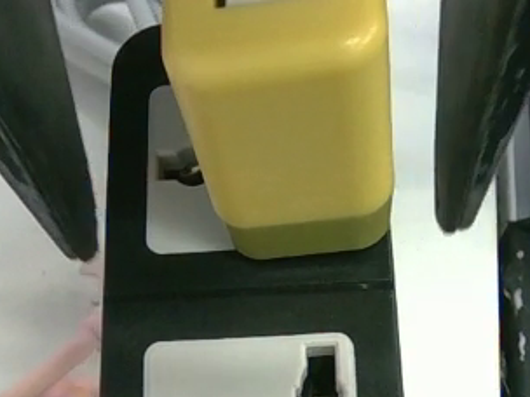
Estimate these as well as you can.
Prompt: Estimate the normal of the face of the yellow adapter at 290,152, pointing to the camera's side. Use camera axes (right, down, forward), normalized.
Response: x=0.02, y=0.83, z=-0.56

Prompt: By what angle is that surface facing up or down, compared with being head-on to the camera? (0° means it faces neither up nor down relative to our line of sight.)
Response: Down by 53°.

